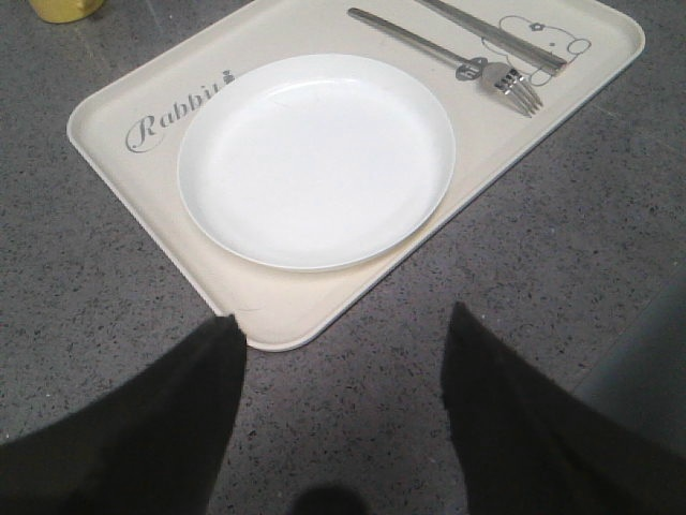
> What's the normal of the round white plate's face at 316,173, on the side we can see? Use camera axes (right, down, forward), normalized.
x=-0.09, y=-0.49, z=-0.87
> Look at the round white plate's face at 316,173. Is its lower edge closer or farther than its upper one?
closer
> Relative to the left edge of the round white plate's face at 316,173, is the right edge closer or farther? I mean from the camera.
closer
